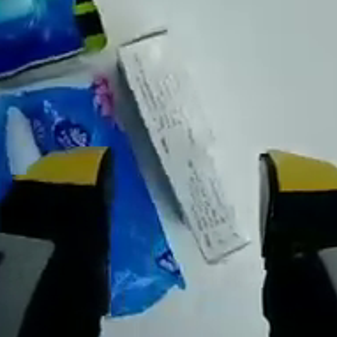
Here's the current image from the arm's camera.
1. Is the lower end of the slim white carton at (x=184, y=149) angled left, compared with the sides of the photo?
no
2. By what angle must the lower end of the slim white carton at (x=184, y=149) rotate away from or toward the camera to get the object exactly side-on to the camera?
turn it toward the camera by 12 degrees
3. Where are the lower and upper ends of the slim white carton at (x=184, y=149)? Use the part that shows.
(x=227, y=258) and (x=144, y=36)
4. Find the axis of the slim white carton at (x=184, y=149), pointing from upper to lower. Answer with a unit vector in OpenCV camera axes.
(0.33, 0.92, 0.22)
